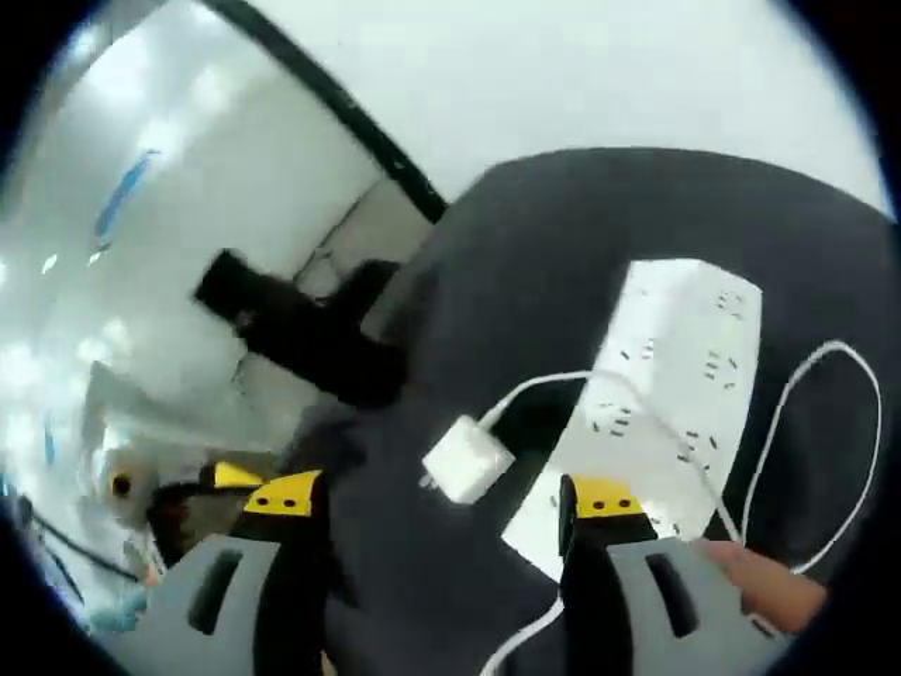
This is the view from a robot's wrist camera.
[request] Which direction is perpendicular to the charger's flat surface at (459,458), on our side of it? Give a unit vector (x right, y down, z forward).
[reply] (-0.55, -0.50, -0.66)
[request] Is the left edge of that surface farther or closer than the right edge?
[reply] Farther
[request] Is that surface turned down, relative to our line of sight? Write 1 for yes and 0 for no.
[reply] 0
